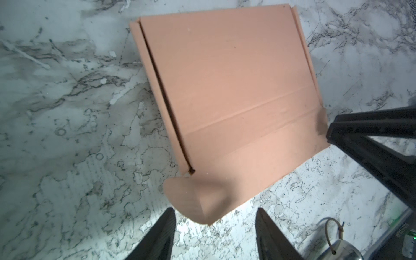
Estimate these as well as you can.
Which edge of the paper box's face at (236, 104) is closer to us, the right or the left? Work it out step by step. Normal (right, down, forward): x=0.31, y=-0.09, z=-0.95
Result: left
